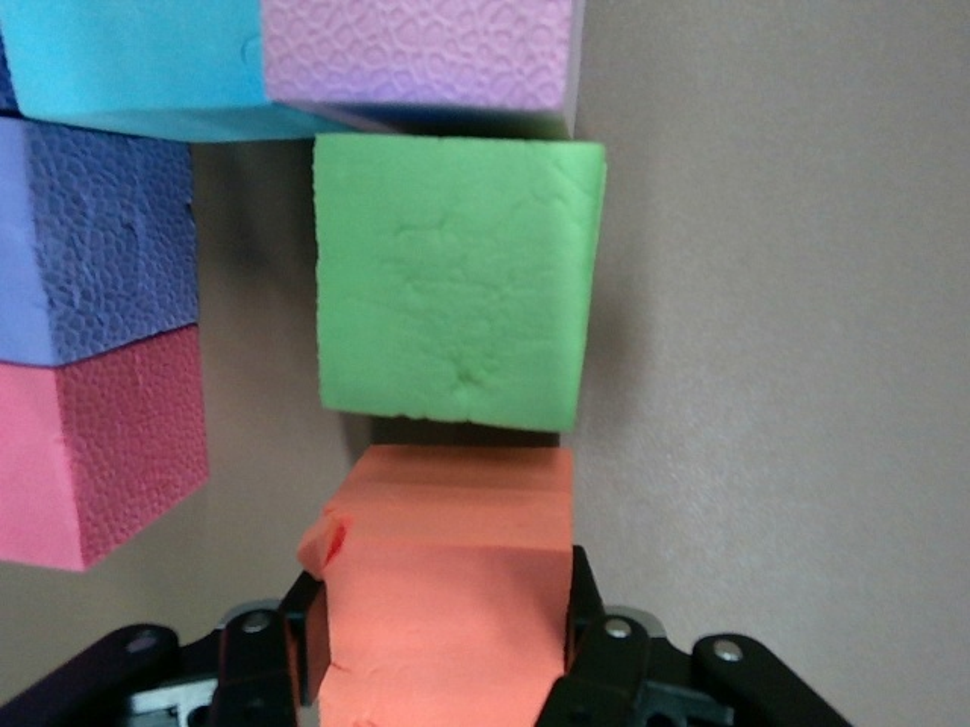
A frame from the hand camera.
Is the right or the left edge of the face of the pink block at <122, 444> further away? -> The right edge.
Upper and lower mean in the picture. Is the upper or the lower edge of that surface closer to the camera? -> The upper edge.
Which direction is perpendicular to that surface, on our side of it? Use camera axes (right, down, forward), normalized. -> x=0.98, y=0.10, z=-0.14
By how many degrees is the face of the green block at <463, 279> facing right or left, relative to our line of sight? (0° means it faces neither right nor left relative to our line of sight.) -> 10° left.
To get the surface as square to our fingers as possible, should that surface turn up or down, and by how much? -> Turn it 11° up.
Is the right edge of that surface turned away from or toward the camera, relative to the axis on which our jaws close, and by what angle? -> 8° toward the camera.
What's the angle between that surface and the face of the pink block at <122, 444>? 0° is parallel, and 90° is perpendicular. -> 89°.
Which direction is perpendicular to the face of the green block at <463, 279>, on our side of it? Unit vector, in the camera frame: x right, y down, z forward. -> x=-0.14, y=0.27, z=-0.95
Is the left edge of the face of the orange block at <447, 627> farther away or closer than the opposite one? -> Farther away.
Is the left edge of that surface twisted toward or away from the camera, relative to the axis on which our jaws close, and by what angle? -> 5° away from the camera.
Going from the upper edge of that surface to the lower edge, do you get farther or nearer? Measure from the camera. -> Farther.
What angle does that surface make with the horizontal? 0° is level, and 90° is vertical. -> 6°.
